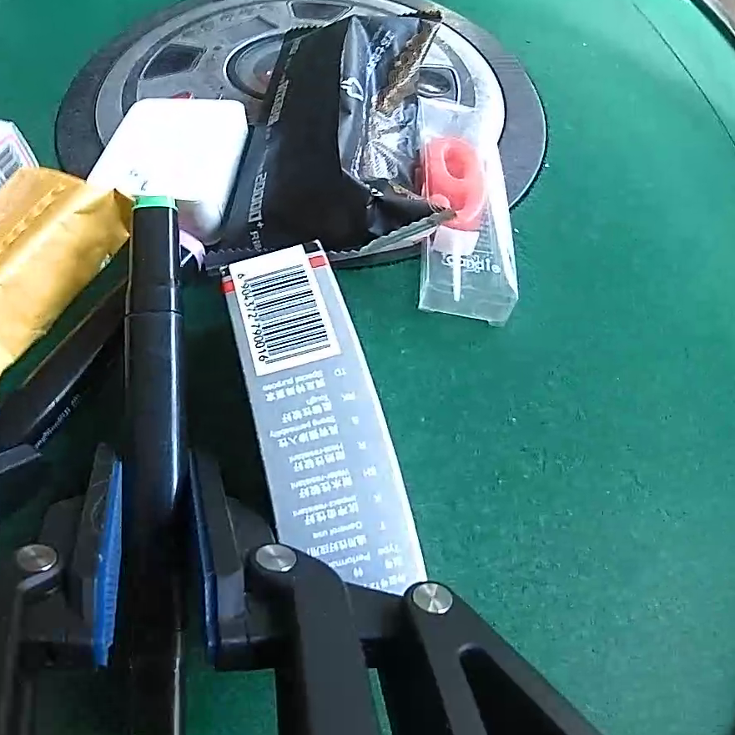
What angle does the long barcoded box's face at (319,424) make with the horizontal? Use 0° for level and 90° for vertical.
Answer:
2 degrees.
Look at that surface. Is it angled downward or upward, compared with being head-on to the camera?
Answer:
Up.
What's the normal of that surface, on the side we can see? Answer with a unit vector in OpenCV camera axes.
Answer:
x=0.07, y=-0.45, z=-0.89
